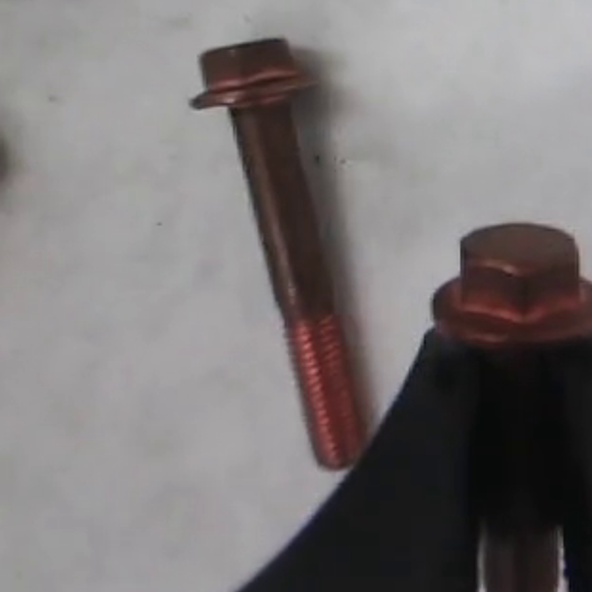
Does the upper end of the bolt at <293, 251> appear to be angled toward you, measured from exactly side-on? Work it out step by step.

Ends: upper <246, 43>; lower <342, 468>
Axis, lower to upper (right, down, forward): [-0.23, -0.94, -0.23]
Result: yes

